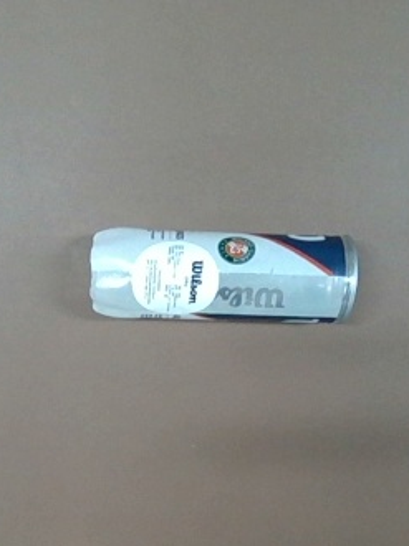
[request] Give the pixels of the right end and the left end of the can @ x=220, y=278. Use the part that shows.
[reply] x=356, y=282 and x=89, y=274
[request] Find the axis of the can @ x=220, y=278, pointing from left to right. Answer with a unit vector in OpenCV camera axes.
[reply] (1.00, 0.04, 0.07)
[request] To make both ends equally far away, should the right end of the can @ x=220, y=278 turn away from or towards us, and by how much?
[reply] Turn it towards us by 6°.
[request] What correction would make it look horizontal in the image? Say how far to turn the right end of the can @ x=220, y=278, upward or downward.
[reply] Turn it upward by 2°.
